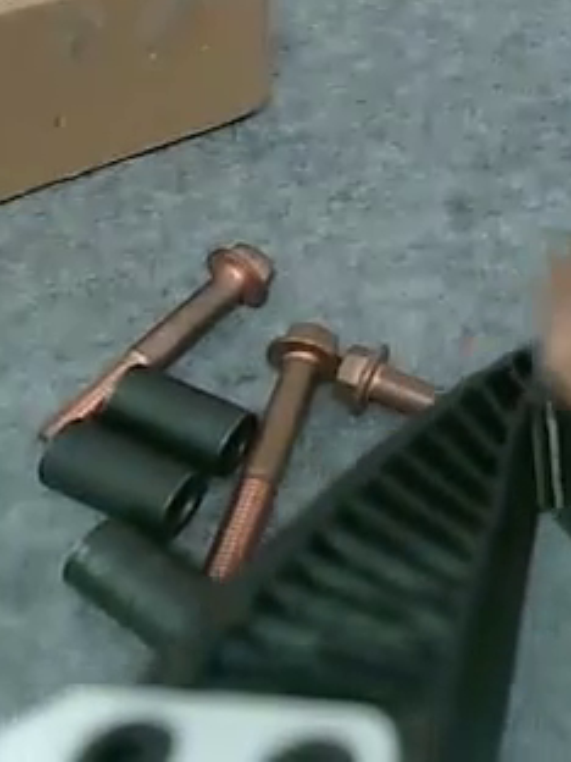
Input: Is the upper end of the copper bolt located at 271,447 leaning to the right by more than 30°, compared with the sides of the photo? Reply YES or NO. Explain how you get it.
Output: Ends: upper 316,325; lower 223,580
Result: NO
